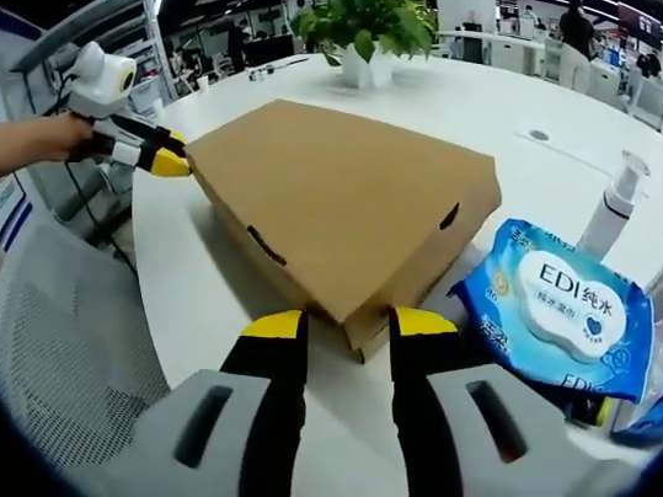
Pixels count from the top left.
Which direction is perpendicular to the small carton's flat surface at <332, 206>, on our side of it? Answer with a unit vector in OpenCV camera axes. [-0.19, -0.62, -0.76]
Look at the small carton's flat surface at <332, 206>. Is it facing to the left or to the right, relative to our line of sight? Left.
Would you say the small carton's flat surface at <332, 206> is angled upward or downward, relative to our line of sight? Up.
